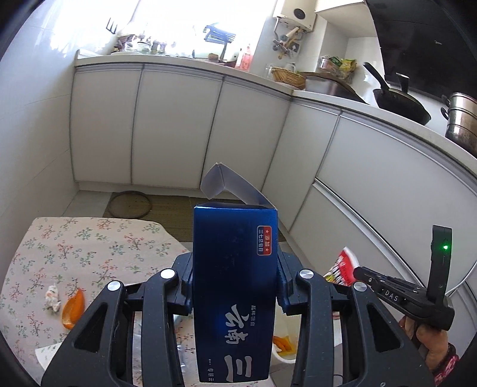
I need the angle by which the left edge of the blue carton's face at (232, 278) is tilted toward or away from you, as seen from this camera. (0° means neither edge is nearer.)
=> 5° toward
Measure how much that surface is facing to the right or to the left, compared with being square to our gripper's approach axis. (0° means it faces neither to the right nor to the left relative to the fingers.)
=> 6° right
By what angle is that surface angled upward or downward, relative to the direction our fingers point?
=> 26° up
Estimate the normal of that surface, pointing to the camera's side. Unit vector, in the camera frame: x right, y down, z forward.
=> (0.11, -0.18, -0.98)
